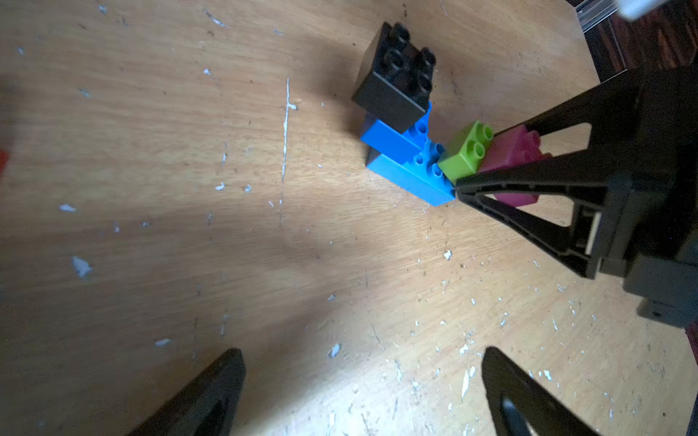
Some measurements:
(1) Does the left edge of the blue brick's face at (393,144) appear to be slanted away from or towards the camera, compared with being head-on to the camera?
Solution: away
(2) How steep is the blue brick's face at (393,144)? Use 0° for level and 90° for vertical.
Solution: 87 degrees
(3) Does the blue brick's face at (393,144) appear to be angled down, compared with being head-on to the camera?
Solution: yes
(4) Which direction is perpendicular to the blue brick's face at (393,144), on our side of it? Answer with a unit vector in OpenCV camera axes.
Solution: x=-0.28, y=0.86, z=-0.43
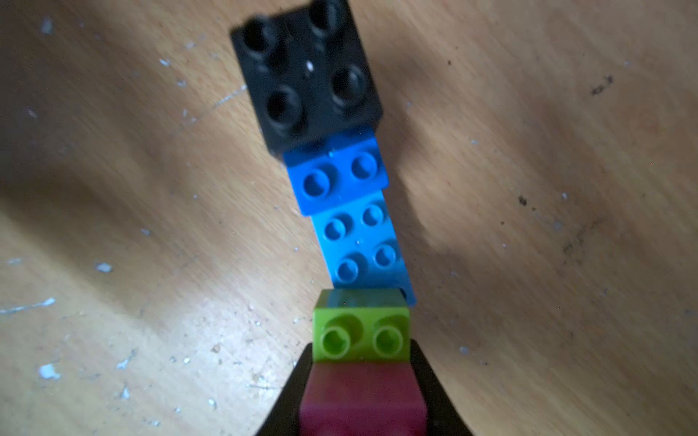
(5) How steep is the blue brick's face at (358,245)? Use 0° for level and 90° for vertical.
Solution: 3 degrees
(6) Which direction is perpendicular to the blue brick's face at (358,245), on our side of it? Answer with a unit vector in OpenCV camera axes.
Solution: x=0.06, y=0.07, z=-1.00
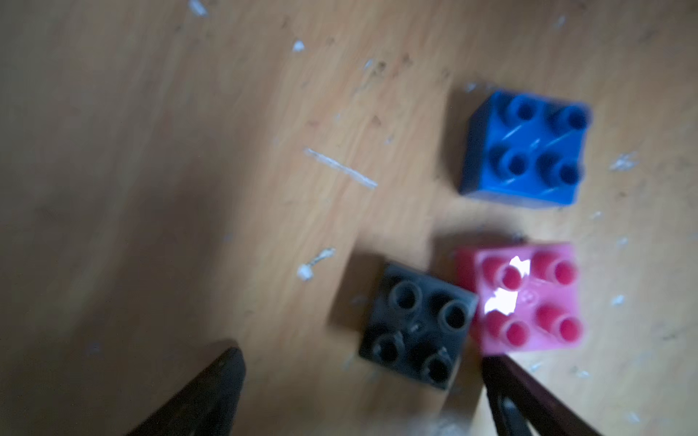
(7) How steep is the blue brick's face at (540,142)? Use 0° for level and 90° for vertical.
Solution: 3 degrees
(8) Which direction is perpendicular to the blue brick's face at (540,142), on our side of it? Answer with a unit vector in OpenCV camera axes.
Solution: x=-0.09, y=-0.05, z=-0.99
